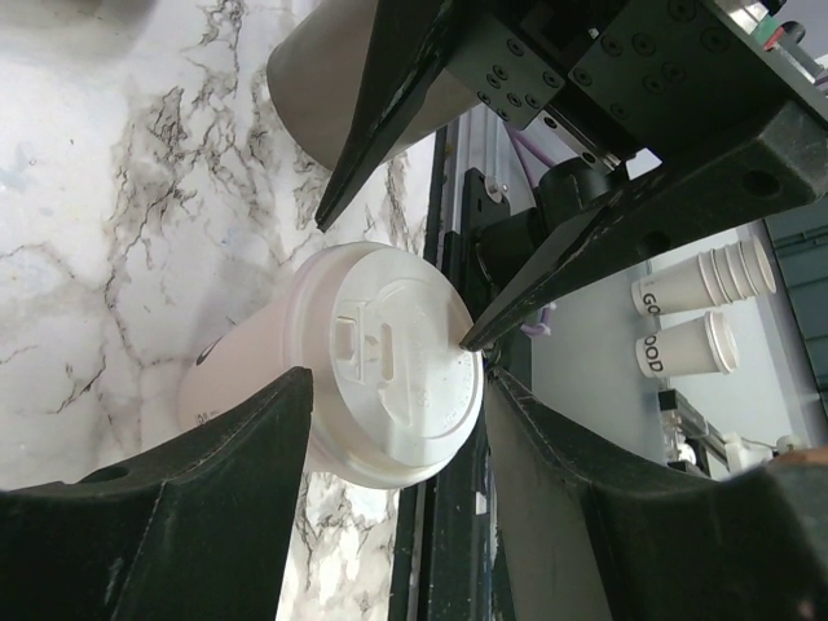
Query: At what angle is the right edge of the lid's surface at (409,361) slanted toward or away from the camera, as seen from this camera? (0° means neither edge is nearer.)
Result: 45° away
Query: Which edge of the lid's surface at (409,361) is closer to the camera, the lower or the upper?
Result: lower
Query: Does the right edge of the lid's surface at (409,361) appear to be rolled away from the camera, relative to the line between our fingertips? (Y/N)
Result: Y
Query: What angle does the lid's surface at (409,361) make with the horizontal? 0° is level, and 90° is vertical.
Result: 3°
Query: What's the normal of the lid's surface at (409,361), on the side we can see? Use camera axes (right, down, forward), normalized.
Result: [0.70, -0.26, -0.66]
